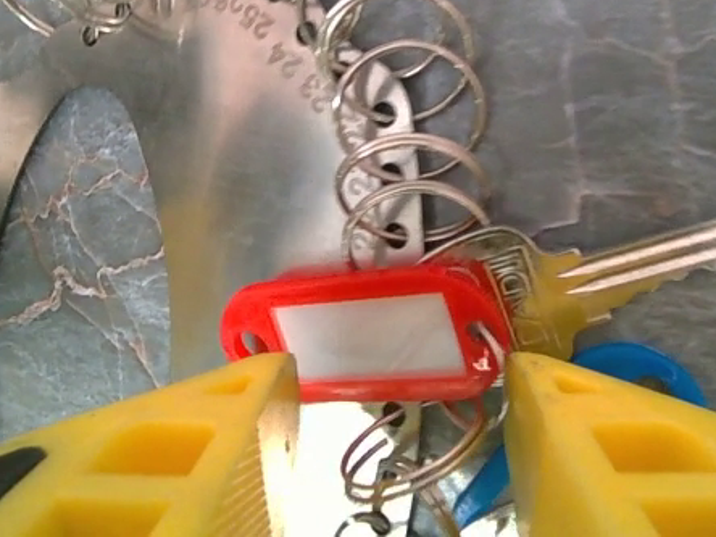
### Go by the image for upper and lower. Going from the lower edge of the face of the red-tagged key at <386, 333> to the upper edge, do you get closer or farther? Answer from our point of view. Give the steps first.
Normal (right, down, forward): [-0.36, 0.37, -0.86]
Result: closer

